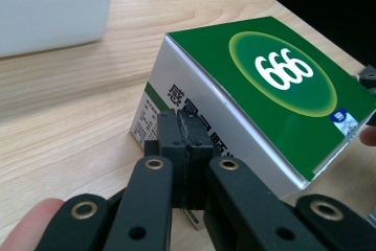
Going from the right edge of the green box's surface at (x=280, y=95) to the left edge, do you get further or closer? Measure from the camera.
closer
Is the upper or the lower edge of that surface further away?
the upper edge
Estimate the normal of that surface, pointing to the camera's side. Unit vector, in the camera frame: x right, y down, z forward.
(0.36, -0.54, -0.76)
